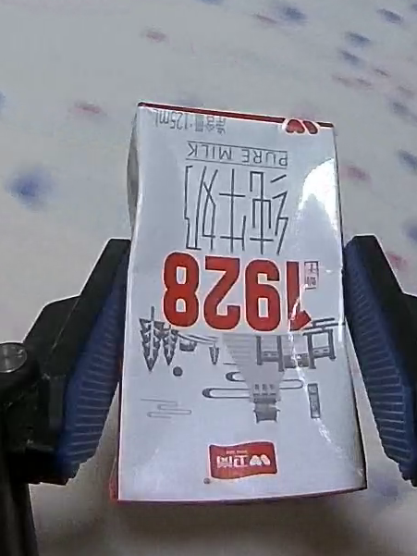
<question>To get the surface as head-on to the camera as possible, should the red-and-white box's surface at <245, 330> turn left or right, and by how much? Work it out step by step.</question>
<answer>Normal (right, down, forward): [0.13, -0.24, -0.96]
Result: turn it 11 degrees left</answer>
